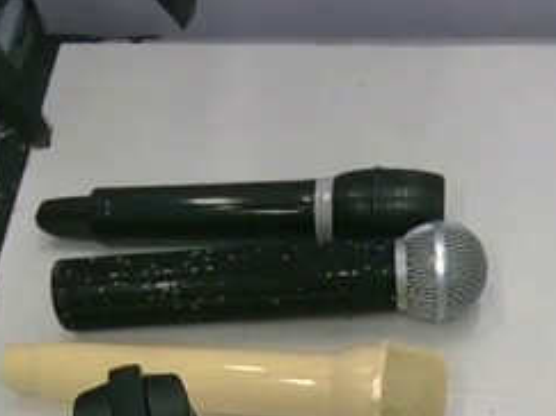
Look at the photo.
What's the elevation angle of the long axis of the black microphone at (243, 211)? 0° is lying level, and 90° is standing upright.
5 deg
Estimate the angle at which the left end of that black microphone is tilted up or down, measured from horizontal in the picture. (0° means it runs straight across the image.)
Down by 3 deg
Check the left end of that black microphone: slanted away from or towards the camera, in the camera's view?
Away from the camera
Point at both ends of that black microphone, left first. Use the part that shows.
(37, 223) and (445, 201)
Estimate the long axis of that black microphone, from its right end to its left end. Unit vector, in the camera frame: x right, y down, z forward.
[-0.98, 0.06, 0.19]
